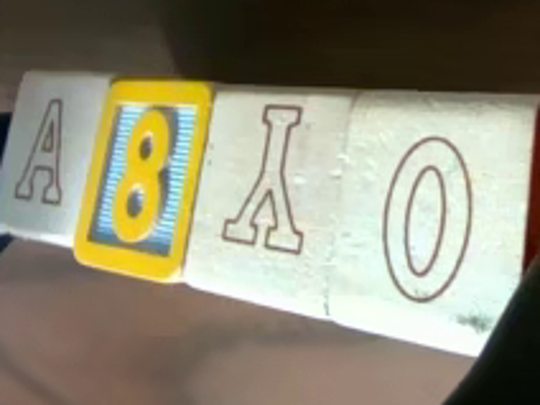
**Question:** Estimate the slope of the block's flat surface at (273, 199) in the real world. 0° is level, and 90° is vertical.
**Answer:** 32°

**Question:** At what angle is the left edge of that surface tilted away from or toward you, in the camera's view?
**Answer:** Away from me by 48°

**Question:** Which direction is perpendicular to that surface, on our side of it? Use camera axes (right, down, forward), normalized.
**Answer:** [-0.75, -0.06, -0.66]

